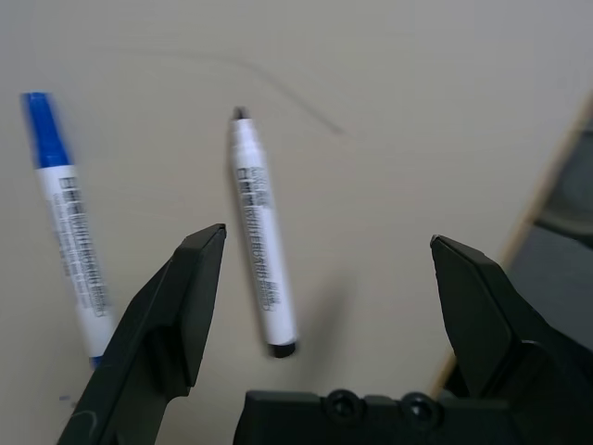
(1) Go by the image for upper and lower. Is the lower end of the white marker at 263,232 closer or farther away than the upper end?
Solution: farther away
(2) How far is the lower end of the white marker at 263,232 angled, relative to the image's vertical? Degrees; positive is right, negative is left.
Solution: 10
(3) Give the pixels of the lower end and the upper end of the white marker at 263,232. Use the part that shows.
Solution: 286,356 and 240,107
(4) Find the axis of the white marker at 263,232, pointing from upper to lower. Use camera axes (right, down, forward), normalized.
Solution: [0.16, 0.97, 0.18]
